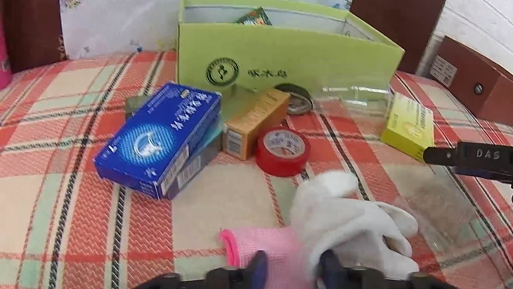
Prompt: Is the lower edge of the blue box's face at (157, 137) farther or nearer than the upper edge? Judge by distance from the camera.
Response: Nearer.

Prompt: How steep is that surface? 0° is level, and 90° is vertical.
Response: 2°.

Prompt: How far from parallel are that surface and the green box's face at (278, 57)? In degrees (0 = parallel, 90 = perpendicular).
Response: 89°.

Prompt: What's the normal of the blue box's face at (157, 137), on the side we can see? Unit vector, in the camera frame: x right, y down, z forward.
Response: x=0.14, y=-0.72, z=-0.67

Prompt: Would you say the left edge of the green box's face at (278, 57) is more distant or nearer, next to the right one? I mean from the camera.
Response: Nearer.

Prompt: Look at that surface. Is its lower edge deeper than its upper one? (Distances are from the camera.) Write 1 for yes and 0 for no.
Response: 1

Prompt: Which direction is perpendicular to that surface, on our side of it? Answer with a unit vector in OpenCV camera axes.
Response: x=0.23, y=0.68, z=-0.70

